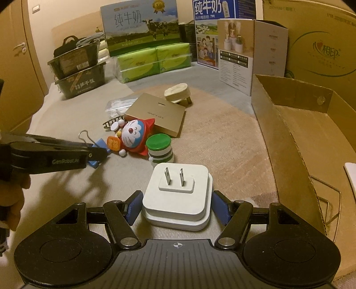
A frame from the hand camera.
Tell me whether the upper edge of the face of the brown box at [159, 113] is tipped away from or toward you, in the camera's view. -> away
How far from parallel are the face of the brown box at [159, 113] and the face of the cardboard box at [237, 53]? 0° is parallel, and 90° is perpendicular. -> 70 degrees
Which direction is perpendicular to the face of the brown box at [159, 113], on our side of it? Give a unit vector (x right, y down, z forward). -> (0.30, -0.71, -0.63)
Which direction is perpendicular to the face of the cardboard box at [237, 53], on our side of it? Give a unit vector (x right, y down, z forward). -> (-0.92, 0.31, -0.25)
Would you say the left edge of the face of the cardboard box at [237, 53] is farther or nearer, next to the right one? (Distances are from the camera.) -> farther
